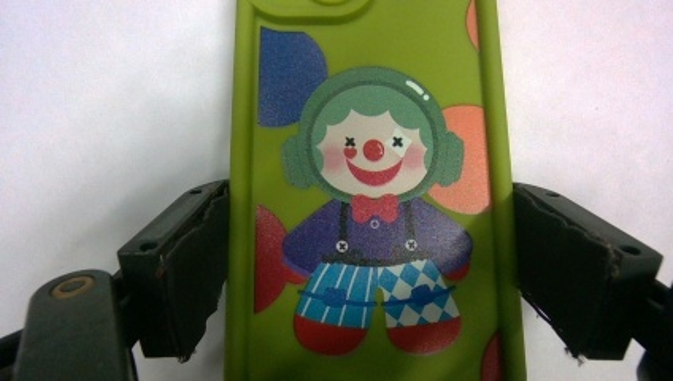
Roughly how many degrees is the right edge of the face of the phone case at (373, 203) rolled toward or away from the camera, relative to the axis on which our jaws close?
0°
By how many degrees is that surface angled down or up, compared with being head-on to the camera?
6° up
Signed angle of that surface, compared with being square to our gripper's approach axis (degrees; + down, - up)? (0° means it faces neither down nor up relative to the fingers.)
-27
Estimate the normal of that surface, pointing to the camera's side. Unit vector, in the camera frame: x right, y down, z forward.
[0.01, -0.15, -0.99]
